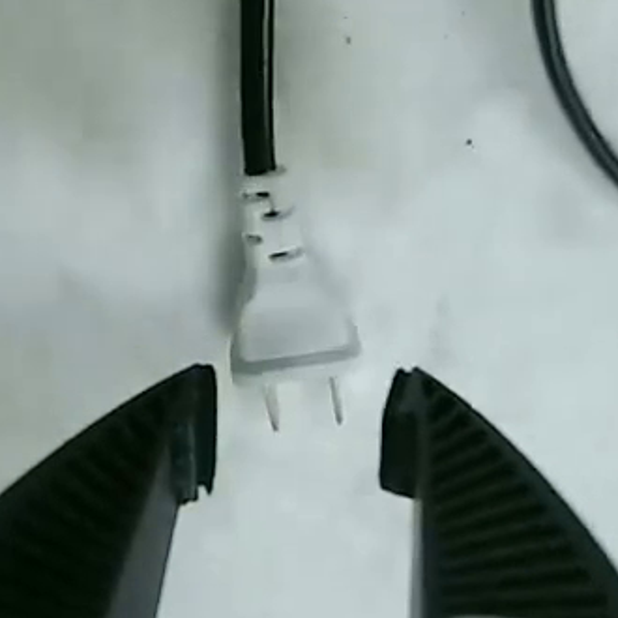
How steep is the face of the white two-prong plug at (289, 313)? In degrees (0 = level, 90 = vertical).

14 deg

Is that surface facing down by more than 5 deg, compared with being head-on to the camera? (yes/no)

yes

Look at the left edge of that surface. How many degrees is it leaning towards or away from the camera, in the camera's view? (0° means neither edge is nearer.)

towards the camera by 3 deg

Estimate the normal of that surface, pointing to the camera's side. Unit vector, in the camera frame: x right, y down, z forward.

(0.07, 0.29, -0.95)

